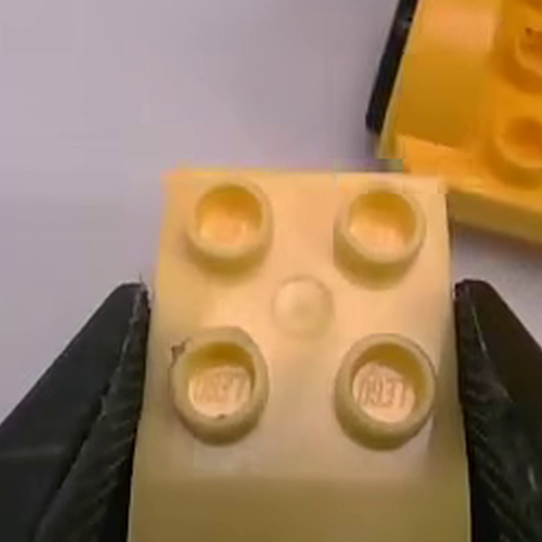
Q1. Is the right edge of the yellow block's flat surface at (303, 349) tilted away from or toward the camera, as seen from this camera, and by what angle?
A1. 0 degrees

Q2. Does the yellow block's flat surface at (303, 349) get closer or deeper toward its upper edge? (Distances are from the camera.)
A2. Deeper

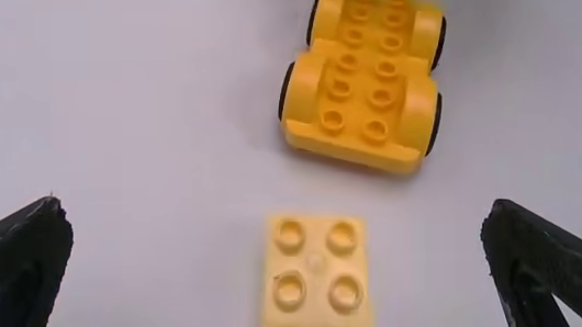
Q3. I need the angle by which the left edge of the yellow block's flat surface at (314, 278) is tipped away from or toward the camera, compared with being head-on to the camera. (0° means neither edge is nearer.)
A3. Toward the camera by 5 degrees

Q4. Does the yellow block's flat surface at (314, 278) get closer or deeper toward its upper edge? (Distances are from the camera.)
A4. Deeper

